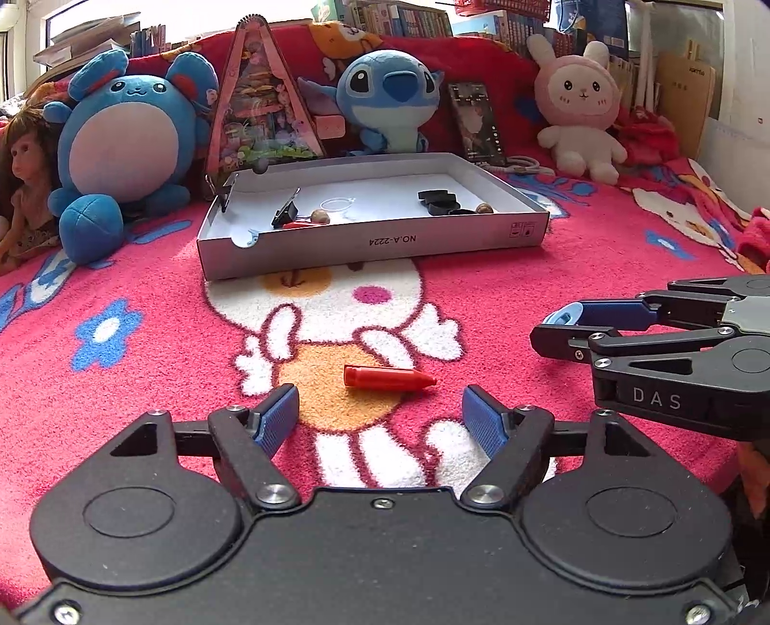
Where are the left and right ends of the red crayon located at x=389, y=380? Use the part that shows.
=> x=342, y=376 and x=437, y=382
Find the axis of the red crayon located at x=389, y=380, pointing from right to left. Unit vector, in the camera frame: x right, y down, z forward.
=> x=-1.00, y=-0.07, z=-0.05
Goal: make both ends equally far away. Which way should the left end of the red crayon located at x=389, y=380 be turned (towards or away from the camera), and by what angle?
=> Turn it 4° away from the camera.
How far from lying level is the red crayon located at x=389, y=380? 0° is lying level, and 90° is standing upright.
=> 4°.
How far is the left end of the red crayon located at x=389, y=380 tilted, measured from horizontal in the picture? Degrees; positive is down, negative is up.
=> -3
